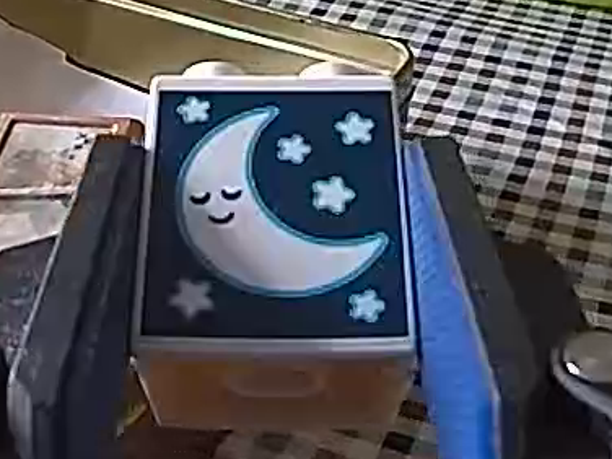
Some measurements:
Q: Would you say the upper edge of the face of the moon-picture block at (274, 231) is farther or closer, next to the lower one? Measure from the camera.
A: farther
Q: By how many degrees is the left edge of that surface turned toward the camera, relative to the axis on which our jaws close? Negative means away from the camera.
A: -1
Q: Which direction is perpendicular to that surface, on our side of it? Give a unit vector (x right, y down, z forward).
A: [0.01, -0.46, -0.89]
